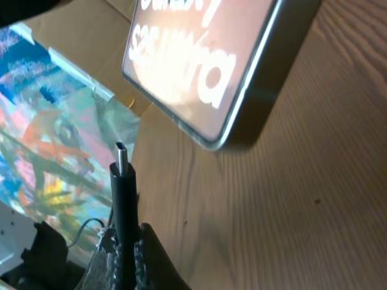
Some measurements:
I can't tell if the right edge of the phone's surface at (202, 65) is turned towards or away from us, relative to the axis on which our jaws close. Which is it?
towards us

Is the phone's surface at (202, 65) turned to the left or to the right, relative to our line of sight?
to the left

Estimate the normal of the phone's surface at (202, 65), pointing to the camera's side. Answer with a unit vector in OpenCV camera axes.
(-0.83, -0.10, -0.55)

